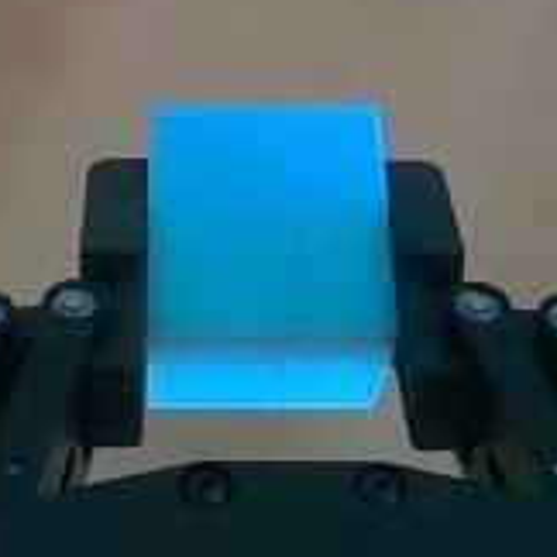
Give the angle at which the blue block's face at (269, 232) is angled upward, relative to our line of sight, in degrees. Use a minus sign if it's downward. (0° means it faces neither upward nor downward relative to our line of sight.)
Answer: 26
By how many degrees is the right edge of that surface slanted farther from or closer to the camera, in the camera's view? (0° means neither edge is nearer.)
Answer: 1 degree farther from the camera.
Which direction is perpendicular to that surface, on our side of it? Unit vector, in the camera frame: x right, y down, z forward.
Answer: [0.02, -0.41, -0.91]
